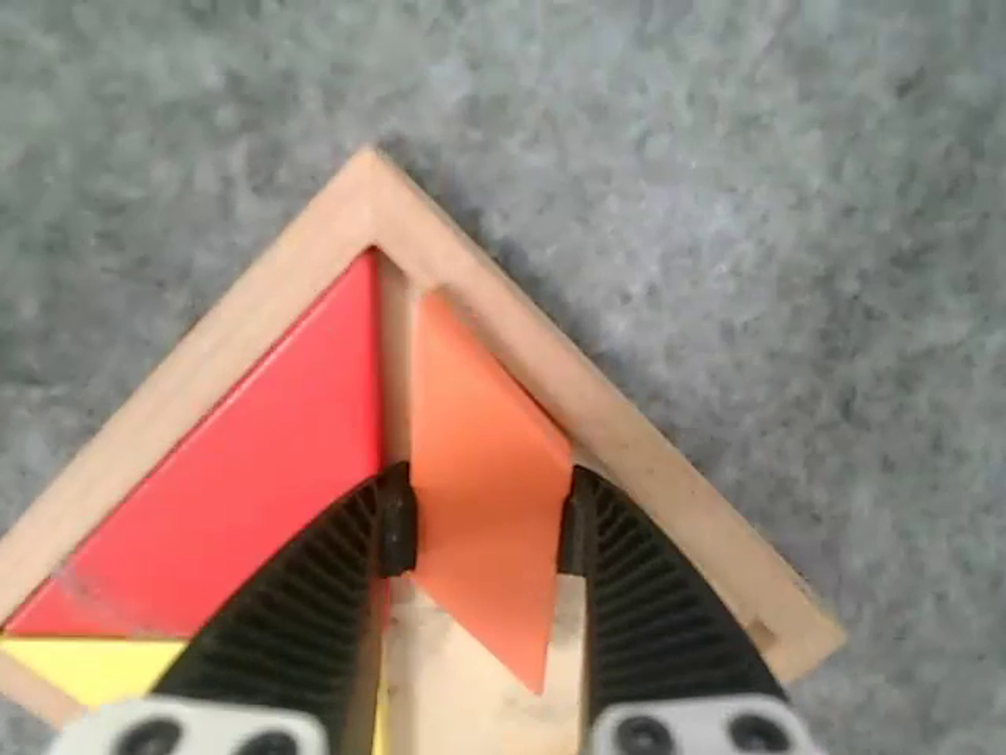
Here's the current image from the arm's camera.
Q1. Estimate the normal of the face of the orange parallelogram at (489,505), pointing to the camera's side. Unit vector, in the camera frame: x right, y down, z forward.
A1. (-0.08, 0.39, -0.92)

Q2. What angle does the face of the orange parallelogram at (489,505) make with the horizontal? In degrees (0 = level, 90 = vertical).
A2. 8 degrees

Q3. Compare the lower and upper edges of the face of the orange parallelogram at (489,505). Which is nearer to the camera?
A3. the upper edge

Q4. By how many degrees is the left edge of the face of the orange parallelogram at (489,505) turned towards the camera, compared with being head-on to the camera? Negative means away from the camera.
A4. -6

